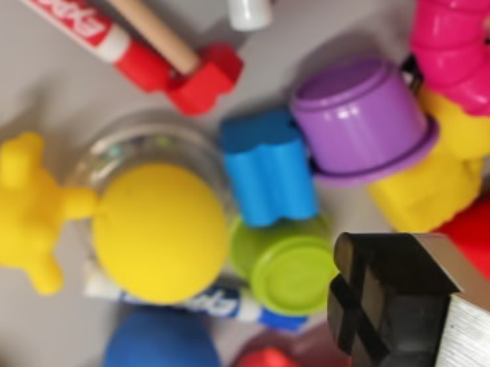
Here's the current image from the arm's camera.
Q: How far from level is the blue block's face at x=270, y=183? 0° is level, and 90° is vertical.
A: 17°
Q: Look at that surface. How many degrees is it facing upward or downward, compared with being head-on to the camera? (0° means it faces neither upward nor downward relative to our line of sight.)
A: down by 34°
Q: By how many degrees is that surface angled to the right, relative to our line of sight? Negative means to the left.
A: 0
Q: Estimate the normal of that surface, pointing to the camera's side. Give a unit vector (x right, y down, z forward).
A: [-0.03, 0.56, -0.83]
